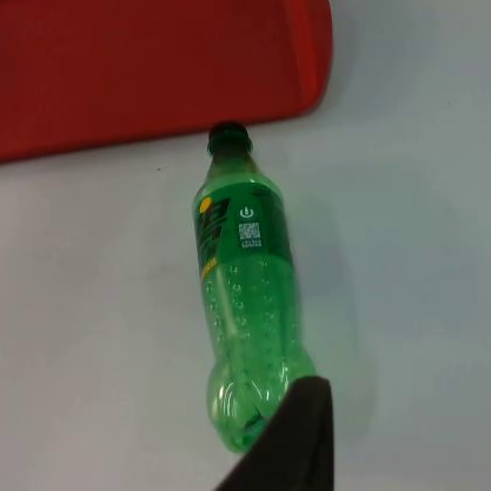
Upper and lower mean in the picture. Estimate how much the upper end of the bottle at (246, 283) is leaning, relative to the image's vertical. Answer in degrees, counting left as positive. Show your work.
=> Ends: upper (230, 122); lower (261, 449)
Result: 5
